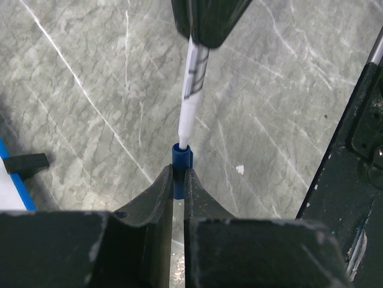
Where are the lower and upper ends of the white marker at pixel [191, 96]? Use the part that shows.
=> [181, 149] and [202, 38]
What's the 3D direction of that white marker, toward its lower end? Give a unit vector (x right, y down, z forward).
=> x=-0.17, y=0.80, z=0.57
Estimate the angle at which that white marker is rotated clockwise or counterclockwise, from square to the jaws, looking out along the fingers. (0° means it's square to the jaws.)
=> 10 degrees clockwise
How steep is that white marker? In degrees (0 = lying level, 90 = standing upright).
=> 48 degrees
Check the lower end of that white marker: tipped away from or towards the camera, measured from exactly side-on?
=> away
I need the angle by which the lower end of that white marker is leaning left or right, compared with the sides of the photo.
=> 11 degrees left
